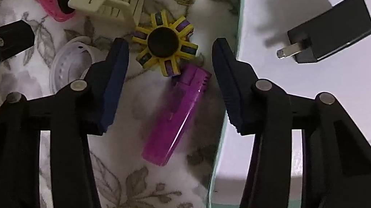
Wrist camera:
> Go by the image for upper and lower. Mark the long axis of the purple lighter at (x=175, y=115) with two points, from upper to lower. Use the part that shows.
(x=197, y=66) and (x=151, y=162)
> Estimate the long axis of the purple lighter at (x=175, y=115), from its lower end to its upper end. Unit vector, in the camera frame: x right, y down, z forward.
x=0.38, y=-0.90, z=-0.21
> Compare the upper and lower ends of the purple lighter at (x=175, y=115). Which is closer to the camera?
the upper end
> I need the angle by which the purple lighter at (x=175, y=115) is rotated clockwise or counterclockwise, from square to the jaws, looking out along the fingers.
clockwise by 26°
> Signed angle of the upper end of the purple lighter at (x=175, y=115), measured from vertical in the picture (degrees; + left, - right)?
-25
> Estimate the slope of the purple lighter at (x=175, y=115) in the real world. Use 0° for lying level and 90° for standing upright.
1°
